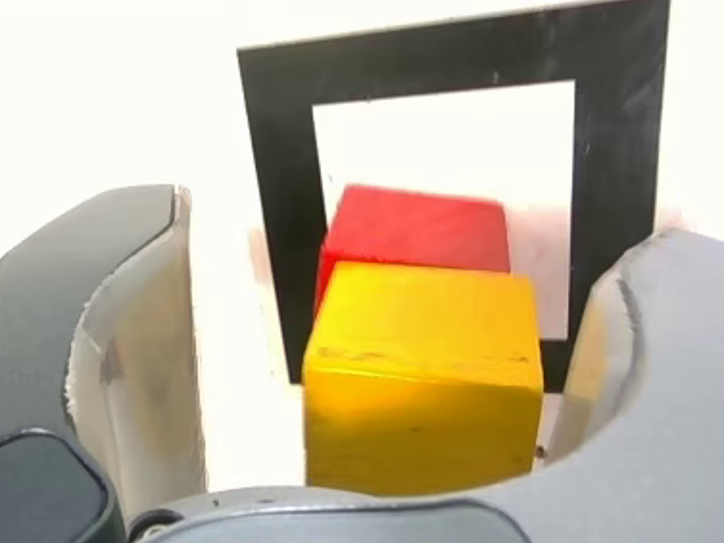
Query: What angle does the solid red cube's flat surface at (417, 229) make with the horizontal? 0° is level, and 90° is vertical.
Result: 90°
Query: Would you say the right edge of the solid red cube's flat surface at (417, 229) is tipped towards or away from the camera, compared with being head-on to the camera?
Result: Away from the camera
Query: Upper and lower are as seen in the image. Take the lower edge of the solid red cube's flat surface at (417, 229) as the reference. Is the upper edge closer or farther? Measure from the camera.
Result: Farther
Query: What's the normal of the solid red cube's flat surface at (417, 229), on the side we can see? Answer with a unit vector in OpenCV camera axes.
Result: [0.11, -0.87, -0.48]
